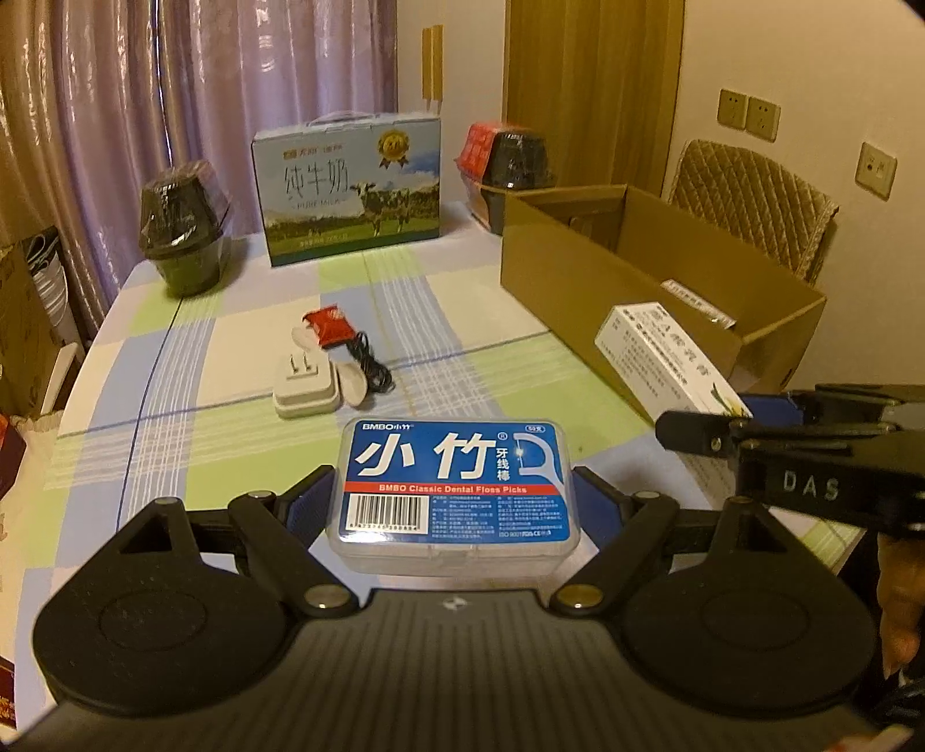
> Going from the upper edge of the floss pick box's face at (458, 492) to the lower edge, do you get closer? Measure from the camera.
yes
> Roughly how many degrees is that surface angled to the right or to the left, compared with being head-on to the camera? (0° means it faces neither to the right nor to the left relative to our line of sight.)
1° to the right
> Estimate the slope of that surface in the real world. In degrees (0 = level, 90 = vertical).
7°
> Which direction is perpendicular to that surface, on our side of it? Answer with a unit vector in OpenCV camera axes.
(0.02, -0.66, -0.75)
